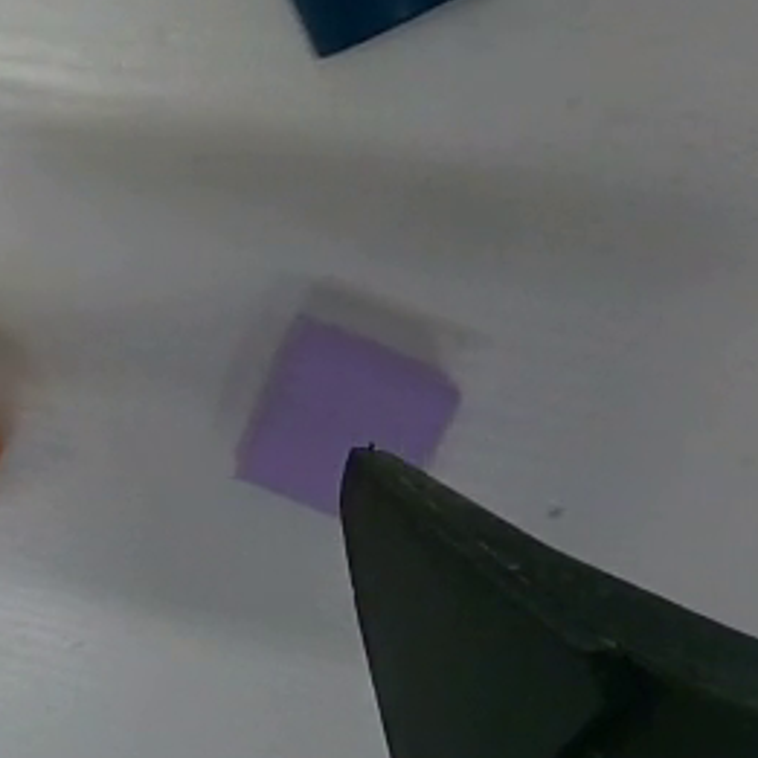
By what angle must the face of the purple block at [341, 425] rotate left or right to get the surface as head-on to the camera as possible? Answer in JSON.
{"turn": "left", "degrees": 5}

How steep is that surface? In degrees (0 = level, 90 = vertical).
2°.

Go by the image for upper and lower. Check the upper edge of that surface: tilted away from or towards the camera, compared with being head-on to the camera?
Towards.

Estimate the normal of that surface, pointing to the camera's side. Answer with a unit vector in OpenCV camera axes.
(0.11, 0.29, -0.95)

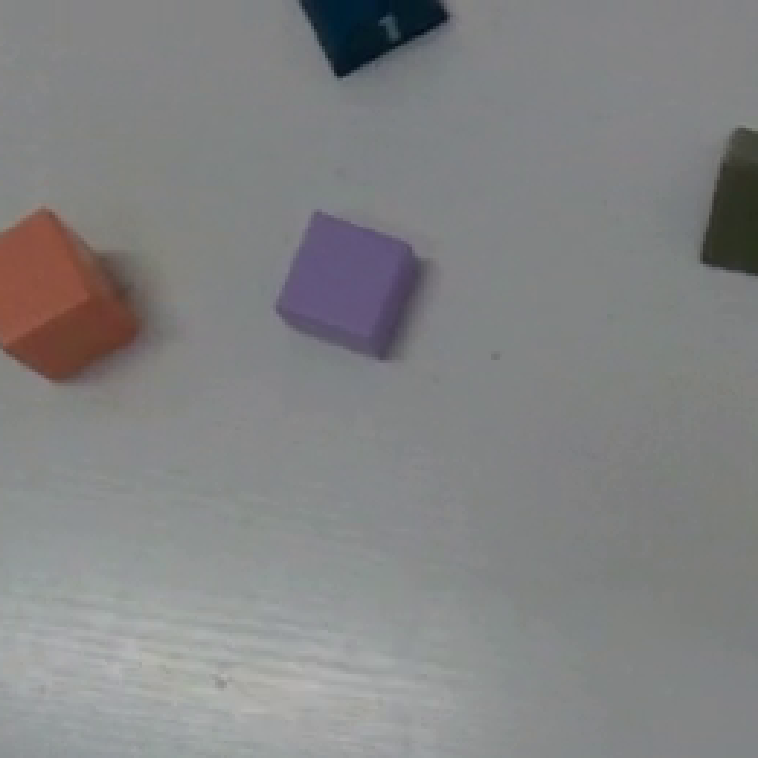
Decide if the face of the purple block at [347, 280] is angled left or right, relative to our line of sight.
Left.

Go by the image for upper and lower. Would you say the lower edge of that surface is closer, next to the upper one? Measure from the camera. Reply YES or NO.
YES

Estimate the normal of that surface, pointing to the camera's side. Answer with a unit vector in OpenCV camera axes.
(-0.23, -0.30, -0.93)

